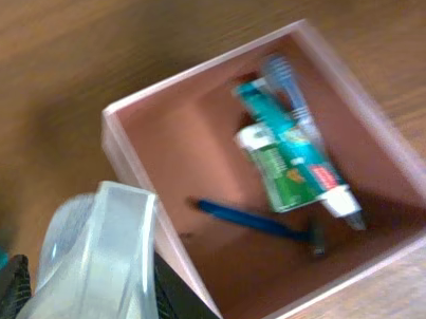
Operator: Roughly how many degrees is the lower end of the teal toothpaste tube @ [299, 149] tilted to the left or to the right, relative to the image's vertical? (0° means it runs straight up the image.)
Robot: 39° right
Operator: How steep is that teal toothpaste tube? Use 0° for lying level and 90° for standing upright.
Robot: 5°
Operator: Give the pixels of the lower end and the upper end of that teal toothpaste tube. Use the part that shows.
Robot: [363, 228] and [243, 82]
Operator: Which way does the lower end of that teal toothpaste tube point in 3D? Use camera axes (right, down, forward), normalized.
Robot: (0.54, 0.82, -0.18)
